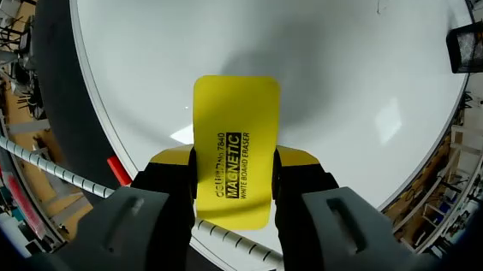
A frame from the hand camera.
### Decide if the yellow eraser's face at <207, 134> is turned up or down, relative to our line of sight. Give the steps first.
Normal (right, down, forward): x=0.05, y=0.23, z=-0.97
Result: down

